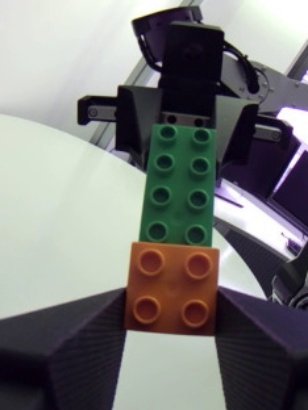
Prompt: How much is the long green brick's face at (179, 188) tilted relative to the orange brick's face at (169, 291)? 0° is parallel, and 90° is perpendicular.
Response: 7°.

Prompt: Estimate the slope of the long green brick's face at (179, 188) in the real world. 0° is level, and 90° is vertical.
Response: 57°.

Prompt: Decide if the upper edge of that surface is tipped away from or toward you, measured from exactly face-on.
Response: Away from me.

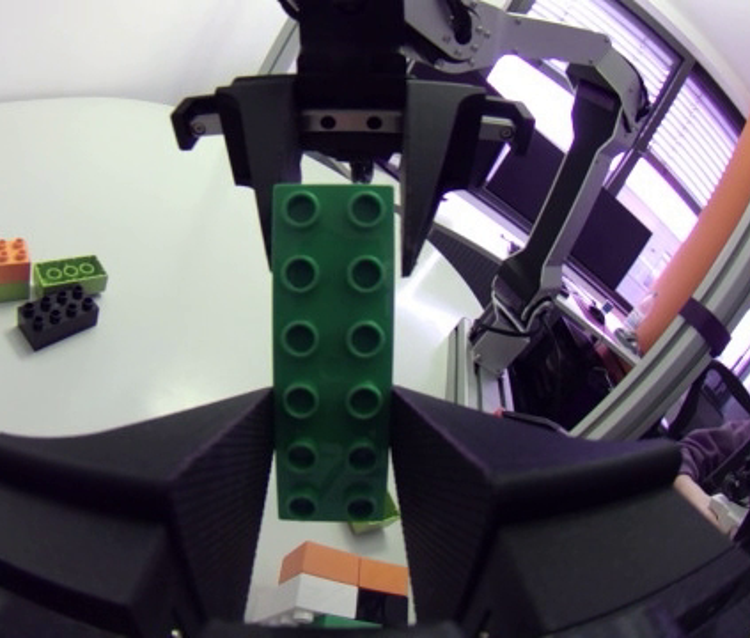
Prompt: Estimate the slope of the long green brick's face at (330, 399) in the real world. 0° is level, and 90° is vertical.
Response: 62°.

